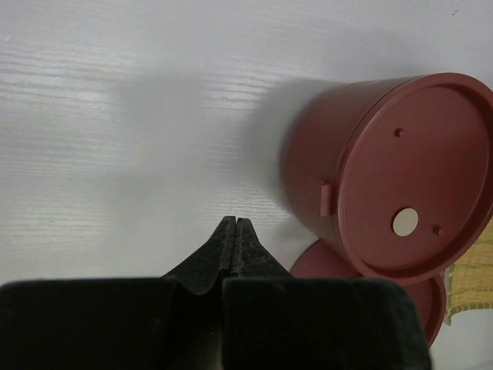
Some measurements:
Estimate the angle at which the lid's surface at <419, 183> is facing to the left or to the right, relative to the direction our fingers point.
to the right by 22°
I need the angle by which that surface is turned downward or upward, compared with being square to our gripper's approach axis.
upward by 33°
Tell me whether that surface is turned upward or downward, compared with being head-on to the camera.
downward
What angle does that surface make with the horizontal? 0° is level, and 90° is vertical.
1°
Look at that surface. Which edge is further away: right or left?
the right edge
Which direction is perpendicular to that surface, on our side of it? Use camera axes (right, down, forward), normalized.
x=0.31, y=0.27, z=-0.91
